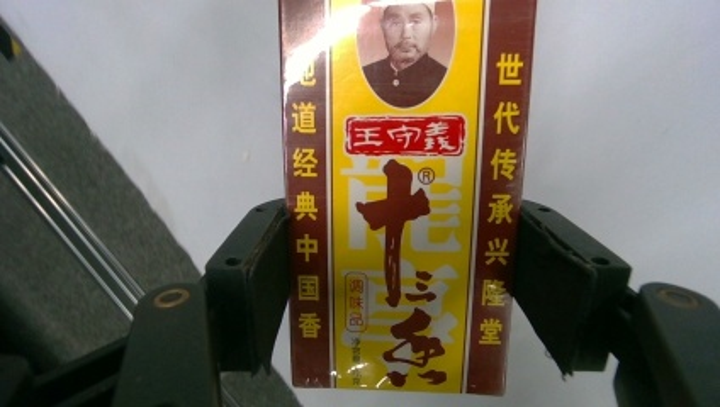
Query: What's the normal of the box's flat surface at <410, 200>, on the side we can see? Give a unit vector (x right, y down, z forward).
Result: (-0.07, 0.16, -0.98)
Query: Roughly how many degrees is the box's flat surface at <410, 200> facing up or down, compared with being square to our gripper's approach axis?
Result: up by 8 degrees
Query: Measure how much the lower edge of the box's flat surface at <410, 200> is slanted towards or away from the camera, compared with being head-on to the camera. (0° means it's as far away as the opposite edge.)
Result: away by 9 degrees
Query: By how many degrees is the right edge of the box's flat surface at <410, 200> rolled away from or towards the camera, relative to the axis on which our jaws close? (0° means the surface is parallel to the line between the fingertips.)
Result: towards by 4 degrees
